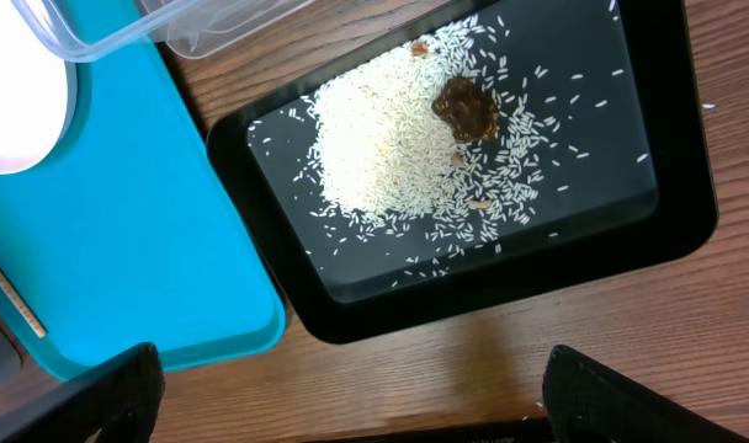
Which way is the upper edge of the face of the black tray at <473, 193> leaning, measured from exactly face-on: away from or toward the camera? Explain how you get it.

Normal (right, down, forward): (-0.11, 0.41, -0.90)
Result: toward

